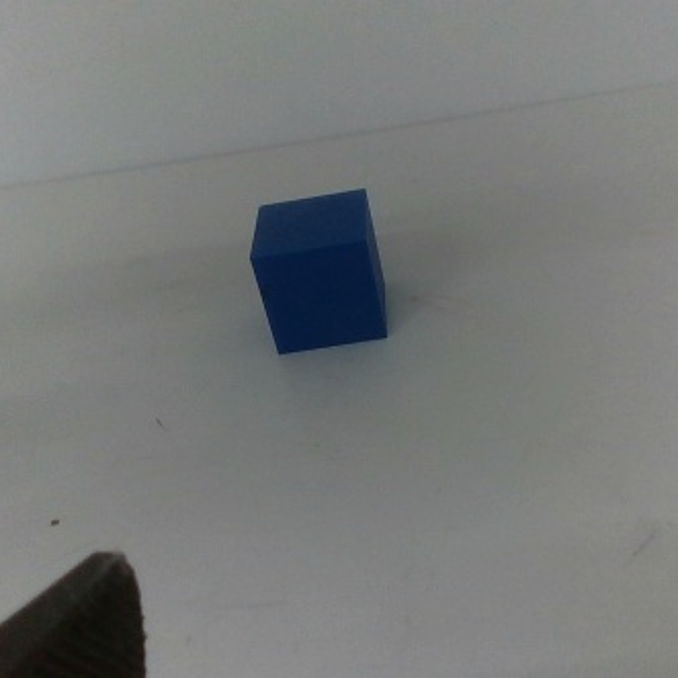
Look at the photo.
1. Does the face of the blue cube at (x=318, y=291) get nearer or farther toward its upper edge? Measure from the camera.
nearer
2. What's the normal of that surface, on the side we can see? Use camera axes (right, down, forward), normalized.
[0.01, 0.60, -0.80]
